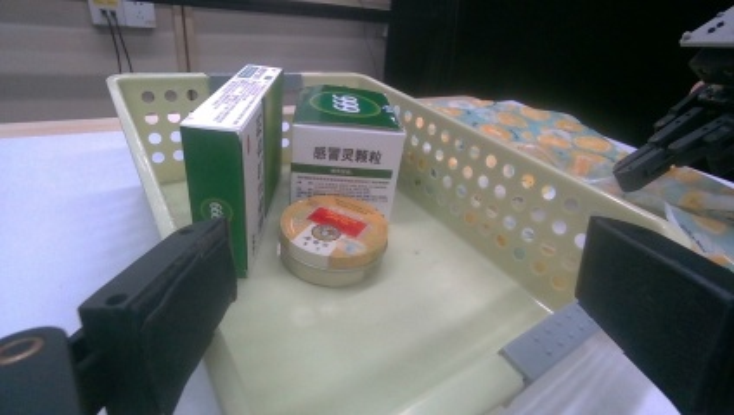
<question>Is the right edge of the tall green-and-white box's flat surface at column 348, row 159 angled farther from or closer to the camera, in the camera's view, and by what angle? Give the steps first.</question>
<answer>Normal (right, down, forward): [0.13, 0.54, -0.83]
Result: 5 deg farther</answer>
